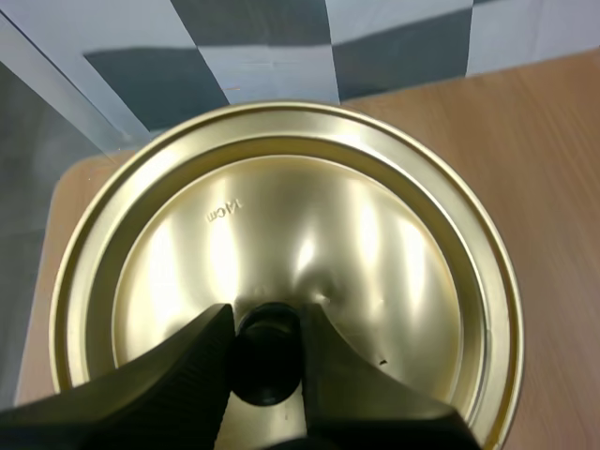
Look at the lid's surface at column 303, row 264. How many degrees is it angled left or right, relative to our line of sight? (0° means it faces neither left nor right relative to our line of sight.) 4° left
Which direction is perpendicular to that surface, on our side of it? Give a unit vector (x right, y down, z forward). x=-0.08, y=-0.09, z=-0.99
